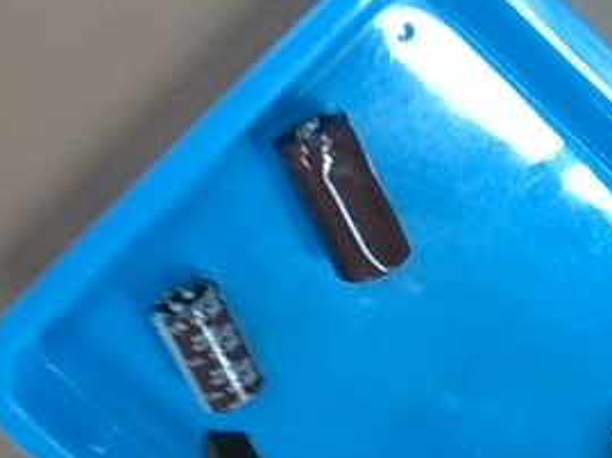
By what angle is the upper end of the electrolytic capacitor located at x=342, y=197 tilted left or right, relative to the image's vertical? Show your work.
Ends: upper x=305, y=121; lower x=381, y=276
Result: 26° left
